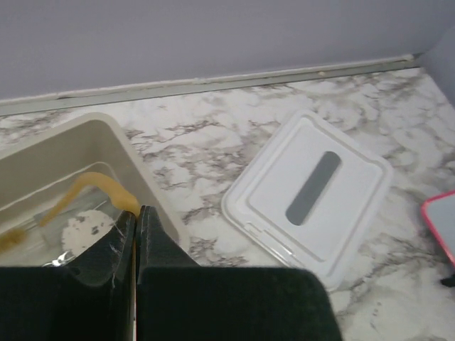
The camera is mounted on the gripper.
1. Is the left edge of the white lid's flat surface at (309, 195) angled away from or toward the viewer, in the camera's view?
toward
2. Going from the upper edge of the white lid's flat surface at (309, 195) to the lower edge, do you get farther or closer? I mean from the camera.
closer
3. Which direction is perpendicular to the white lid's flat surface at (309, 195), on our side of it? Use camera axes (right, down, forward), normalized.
(0.28, -0.43, -0.86)
